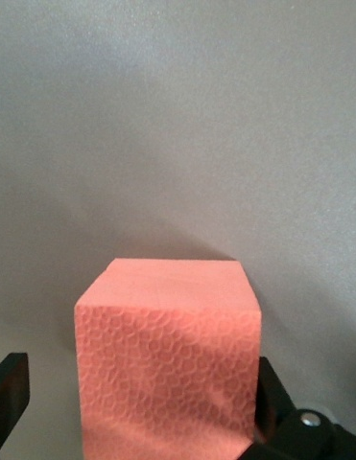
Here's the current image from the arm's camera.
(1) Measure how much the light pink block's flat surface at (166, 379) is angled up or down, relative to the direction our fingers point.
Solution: down by 6 degrees
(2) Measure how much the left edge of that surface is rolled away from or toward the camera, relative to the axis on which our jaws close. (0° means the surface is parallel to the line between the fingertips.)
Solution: away from the camera by 3 degrees
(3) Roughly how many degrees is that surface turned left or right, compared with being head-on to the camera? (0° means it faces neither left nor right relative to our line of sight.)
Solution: left by 3 degrees
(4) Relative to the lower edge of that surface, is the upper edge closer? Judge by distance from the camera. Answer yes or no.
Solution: yes
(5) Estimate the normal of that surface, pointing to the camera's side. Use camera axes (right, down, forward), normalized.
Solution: x=-0.01, y=0.17, z=-0.98
